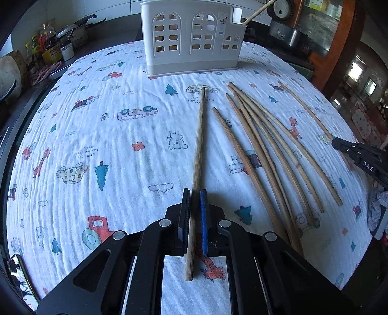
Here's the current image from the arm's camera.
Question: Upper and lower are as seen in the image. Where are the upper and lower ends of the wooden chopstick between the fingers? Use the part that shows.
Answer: column 203, row 87 and column 187, row 280

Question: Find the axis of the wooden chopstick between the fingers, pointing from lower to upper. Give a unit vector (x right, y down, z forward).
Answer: (0.08, -0.84, 0.53)

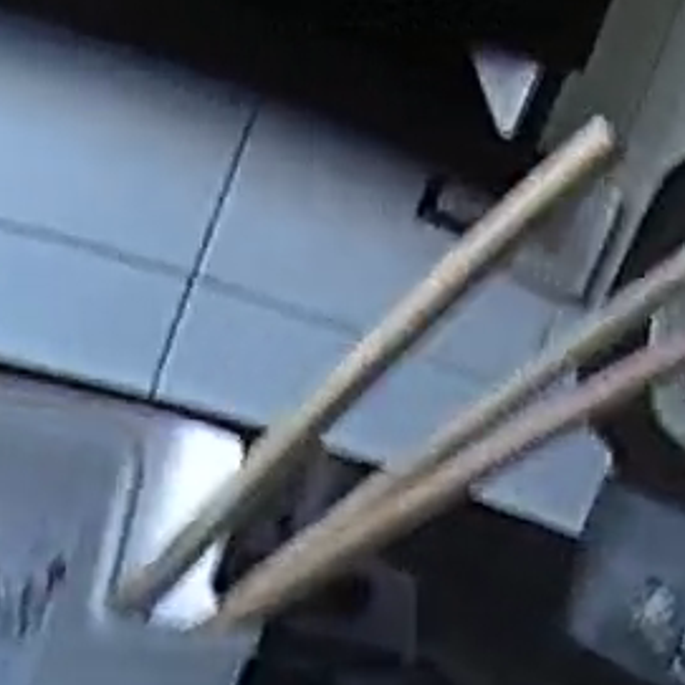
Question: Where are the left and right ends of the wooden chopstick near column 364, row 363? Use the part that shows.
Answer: column 126, row 615 and column 613, row 129

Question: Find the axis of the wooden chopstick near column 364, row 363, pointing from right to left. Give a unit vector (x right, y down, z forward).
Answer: (-0.66, 0.73, 0.18)

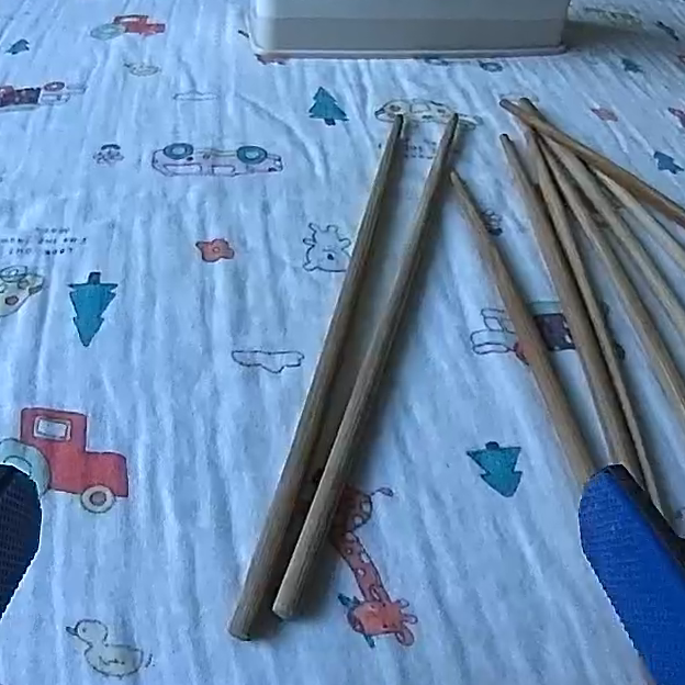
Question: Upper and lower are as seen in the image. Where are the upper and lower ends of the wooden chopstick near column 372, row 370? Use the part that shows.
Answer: column 455, row 118 and column 281, row 618

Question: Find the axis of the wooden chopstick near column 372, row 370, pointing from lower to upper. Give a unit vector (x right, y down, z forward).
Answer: (0.29, -0.73, 0.61)

